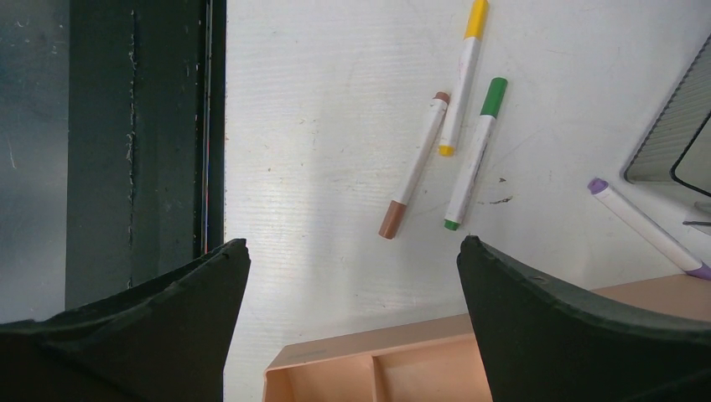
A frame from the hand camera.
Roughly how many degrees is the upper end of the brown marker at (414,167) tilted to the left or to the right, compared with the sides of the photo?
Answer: Right by 23°
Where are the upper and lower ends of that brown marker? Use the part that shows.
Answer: (446,93) and (385,237)
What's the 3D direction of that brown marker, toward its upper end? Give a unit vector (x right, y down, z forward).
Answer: x=0.38, y=-0.92, z=-0.07
